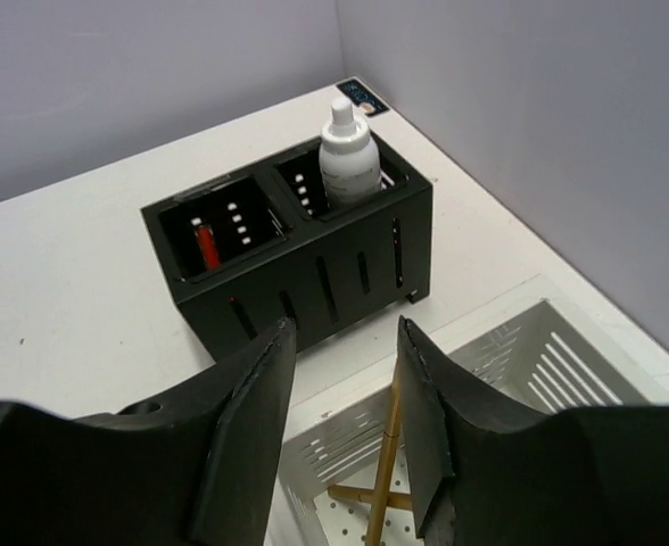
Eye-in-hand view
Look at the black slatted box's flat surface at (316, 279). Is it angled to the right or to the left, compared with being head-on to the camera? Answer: to the right
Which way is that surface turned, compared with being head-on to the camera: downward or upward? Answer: downward
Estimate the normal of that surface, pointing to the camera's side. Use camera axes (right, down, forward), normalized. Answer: (0.46, 0.62, -0.63)
